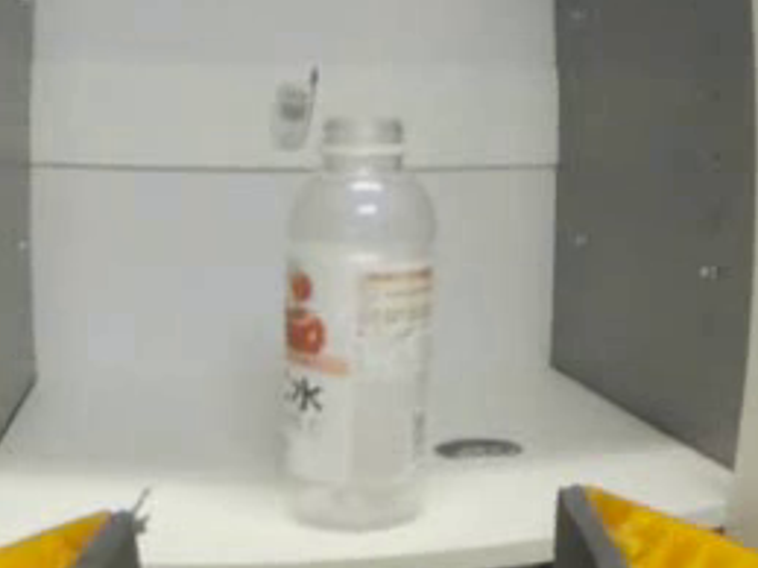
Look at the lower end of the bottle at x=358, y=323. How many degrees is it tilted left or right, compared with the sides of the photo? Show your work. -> Ends: lower x=343, y=528; upper x=371, y=117
Result: 4° left
